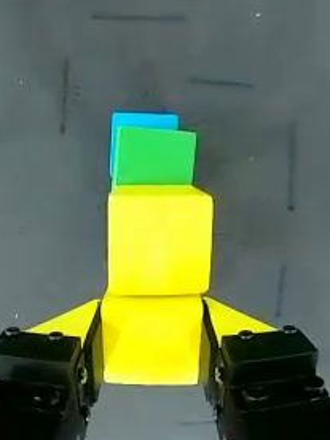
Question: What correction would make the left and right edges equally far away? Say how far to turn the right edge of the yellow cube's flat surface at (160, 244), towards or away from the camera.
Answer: turn it towards the camera by 5°

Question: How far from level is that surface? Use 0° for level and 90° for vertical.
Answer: 3°

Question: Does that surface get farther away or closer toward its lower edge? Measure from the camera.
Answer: farther away

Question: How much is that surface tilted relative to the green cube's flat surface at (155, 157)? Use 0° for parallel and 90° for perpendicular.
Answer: 2°

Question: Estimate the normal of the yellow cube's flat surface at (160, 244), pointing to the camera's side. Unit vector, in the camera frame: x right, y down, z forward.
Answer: (0.09, 0.23, -0.97)

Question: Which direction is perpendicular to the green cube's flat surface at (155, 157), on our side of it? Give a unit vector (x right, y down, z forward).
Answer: (0.13, 0.21, -0.97)

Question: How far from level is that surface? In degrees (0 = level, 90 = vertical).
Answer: 4°

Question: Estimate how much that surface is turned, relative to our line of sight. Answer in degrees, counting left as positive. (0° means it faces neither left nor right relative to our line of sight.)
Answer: -6

